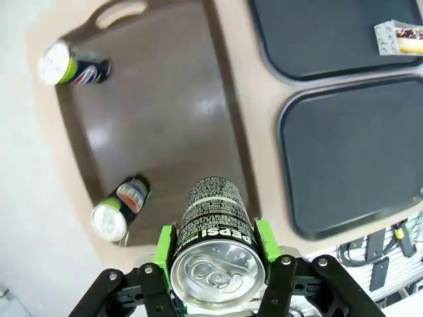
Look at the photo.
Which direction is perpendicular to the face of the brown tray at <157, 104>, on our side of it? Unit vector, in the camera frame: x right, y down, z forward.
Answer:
[-0.07, 0.29, -0.96]
